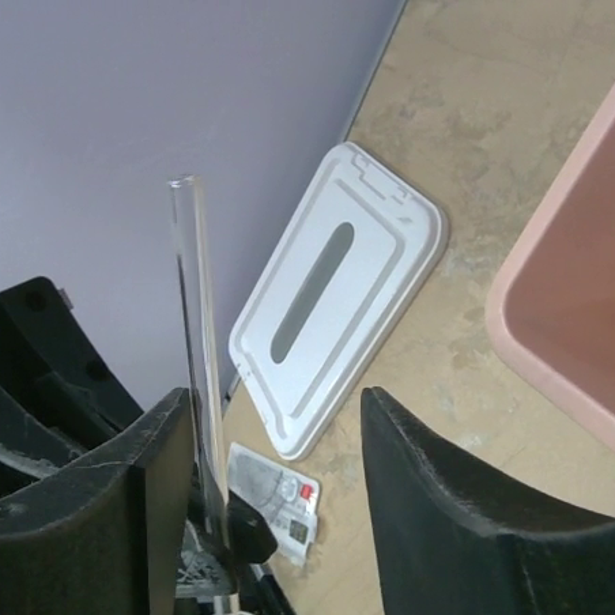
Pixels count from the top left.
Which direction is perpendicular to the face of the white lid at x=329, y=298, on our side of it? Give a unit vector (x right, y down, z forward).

x=-0.78, y=-0.21, z=-0.58

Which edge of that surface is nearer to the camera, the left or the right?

the right edge

